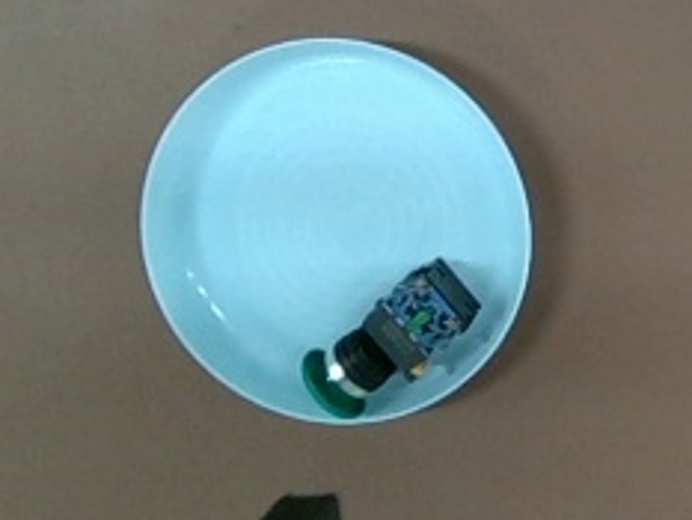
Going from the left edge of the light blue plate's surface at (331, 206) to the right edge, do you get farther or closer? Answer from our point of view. closer
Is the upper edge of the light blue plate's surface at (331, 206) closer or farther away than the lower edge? closer
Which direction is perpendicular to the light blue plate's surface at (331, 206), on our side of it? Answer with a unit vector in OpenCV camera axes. (-0.36, 0.27, -0.89)
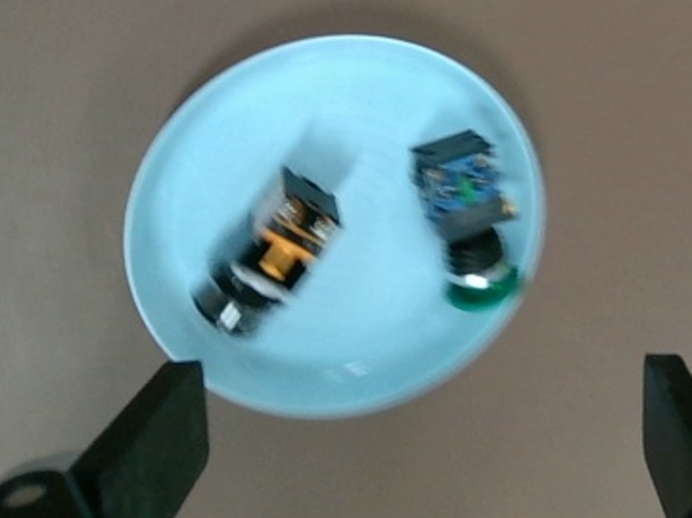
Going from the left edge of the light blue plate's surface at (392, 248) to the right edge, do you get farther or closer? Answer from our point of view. farther
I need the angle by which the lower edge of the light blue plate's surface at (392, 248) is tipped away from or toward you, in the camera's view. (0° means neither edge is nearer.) away by 28 deg
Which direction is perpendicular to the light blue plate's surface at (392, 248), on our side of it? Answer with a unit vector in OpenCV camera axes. (0.16, 0.48, -0.87)
